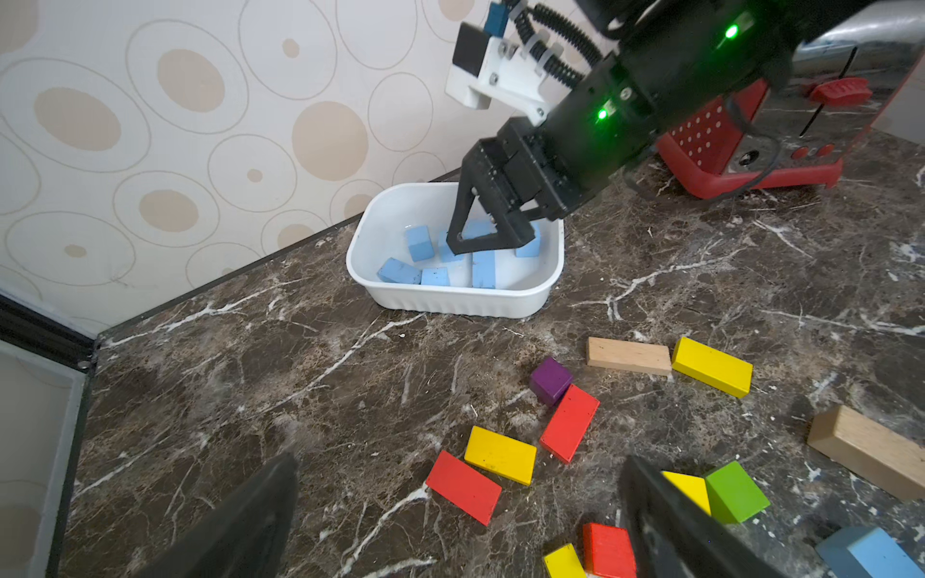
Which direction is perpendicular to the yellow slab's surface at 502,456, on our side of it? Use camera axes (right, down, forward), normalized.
(-0.11, -0.59, -0.80)

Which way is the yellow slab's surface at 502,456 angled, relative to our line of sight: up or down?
Up

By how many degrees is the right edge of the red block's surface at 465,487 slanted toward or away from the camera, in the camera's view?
Toward by 6 deg

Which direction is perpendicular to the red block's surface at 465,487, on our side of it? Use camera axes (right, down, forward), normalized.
(-0.11, -0.59, -0.80)

